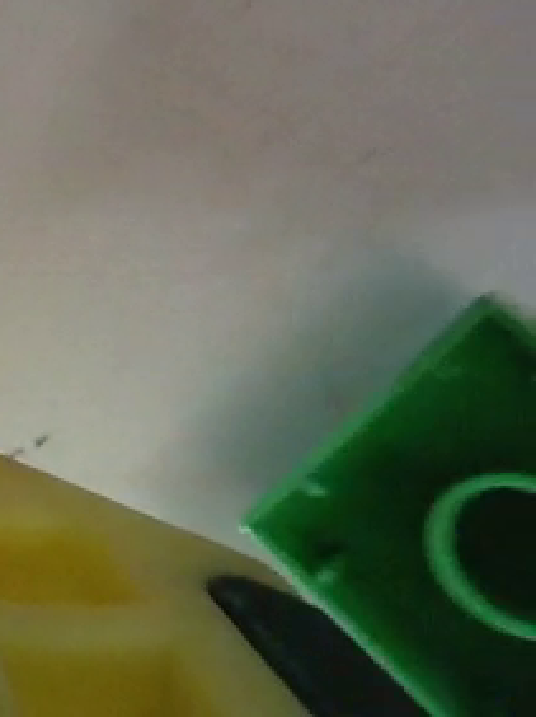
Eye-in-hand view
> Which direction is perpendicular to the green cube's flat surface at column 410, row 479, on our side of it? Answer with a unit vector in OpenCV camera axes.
x=-0.01, y=0.03, z=-1.00
